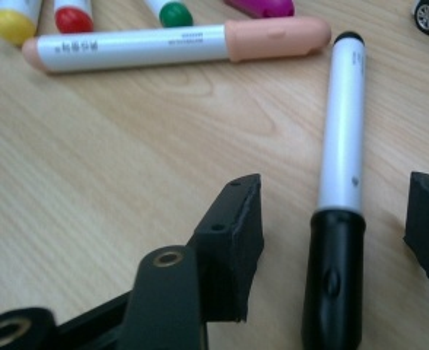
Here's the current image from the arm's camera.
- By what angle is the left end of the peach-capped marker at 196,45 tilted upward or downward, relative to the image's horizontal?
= 4 degrees downward
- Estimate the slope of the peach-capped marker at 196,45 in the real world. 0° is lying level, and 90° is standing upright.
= 1 degree
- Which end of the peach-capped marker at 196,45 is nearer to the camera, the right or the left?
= The right end
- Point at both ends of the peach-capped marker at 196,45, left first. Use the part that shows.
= 25,58 and 330,34
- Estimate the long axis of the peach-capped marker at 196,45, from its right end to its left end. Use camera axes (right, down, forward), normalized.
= x=-0.97, y=0.11, z=0.21
